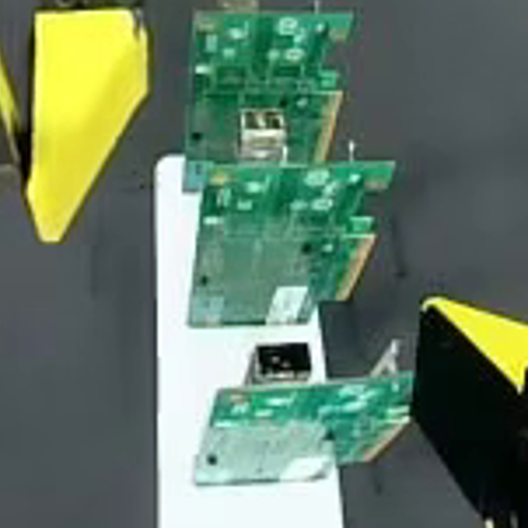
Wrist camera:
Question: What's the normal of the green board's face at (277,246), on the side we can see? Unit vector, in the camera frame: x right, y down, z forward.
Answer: [0.09, 0.86, -0.49]

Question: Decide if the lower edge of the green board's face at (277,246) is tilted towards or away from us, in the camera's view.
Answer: away

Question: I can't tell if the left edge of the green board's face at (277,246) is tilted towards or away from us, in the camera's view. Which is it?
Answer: towards

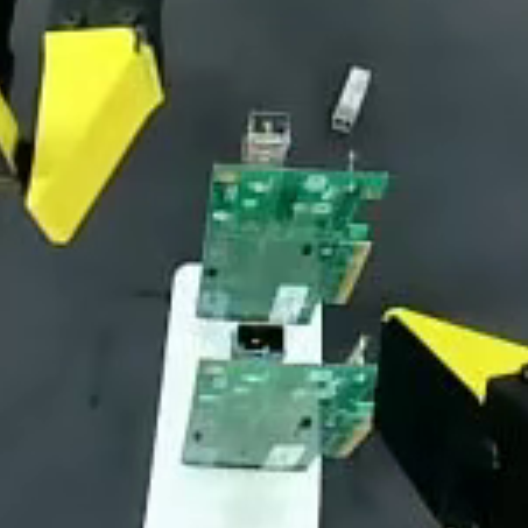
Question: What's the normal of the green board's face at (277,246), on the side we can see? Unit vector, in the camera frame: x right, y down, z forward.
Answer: [0.00, 0.85, -0.53]

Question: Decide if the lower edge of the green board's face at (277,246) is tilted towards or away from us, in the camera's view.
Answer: away

